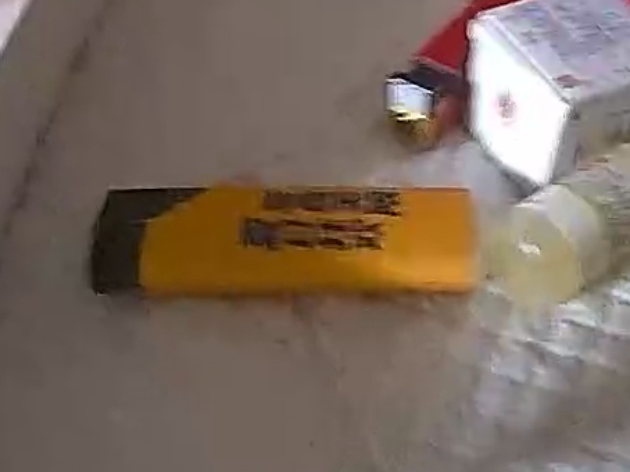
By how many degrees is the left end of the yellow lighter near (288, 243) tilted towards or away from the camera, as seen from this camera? 7° away from the camera
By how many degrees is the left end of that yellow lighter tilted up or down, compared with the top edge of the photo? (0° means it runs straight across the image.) 1° up
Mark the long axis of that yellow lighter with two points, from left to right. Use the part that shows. (89, 242) and (487, 246)
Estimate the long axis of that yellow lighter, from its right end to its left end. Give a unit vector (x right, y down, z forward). (-1.00, -0.02, 0.08)
